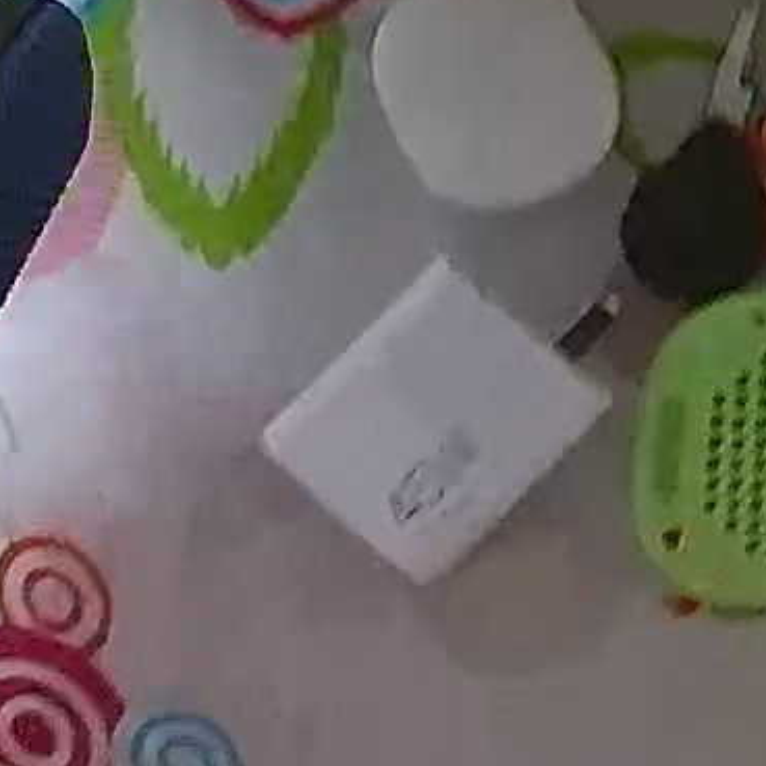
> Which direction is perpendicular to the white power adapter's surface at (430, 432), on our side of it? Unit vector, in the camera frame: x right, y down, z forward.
[-0.16, 0.07, -0.99]
